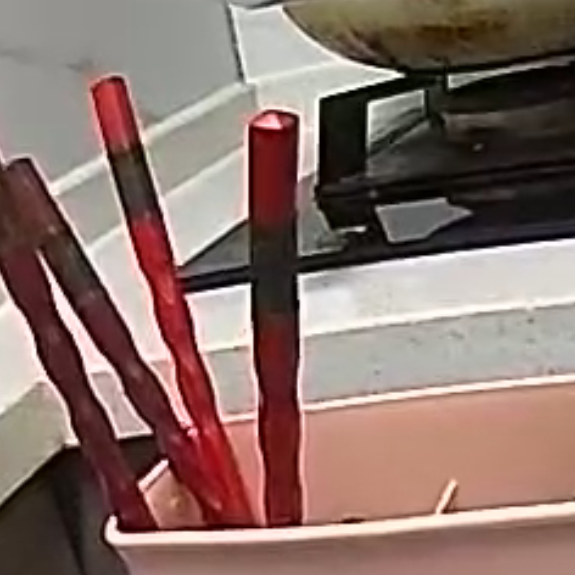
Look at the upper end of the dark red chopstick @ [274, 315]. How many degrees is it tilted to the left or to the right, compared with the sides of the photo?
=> 2° left
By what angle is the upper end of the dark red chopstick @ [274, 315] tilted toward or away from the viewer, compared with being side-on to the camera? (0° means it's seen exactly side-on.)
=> 33° toward
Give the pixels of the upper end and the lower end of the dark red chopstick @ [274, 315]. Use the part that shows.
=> [272, 107] and [284, 524]
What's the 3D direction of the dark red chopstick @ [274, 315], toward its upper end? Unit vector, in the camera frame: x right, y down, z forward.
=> [-0.05, -0.85, -0.52]
